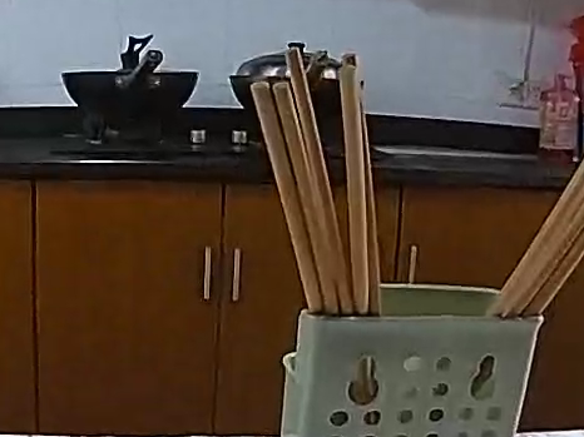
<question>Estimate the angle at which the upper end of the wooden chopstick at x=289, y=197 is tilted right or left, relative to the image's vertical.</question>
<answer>14 deg left</answer>
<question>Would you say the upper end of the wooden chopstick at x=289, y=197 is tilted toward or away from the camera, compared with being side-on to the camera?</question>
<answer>toward</answer>
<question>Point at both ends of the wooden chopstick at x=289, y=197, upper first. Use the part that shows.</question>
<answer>x=259, y=83 and x=316, y=311</answer>
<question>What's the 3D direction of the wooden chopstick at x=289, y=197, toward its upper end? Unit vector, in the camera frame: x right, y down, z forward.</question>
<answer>x=-0.20, y=-0.81, z=-0.56</answer>
